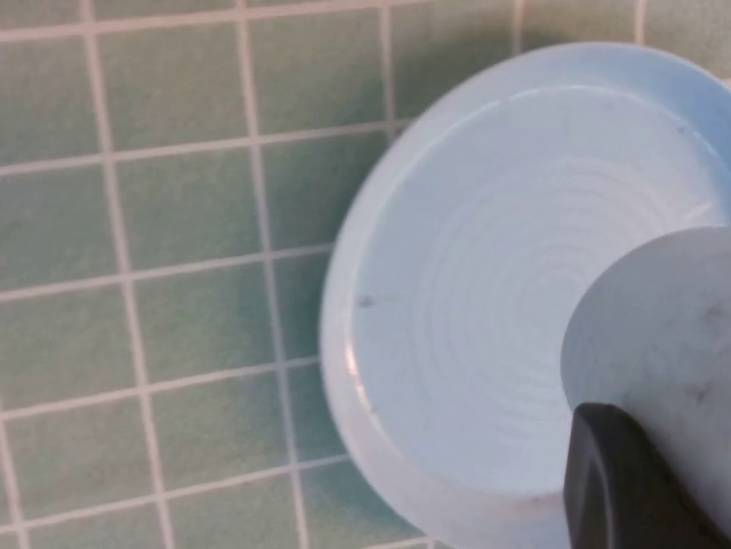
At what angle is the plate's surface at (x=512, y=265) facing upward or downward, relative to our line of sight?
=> 7 degrees down
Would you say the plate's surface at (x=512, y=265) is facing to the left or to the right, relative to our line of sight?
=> Right
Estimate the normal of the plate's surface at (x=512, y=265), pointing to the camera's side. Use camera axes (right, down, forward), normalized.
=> [0.15, 0.12, -0.98]
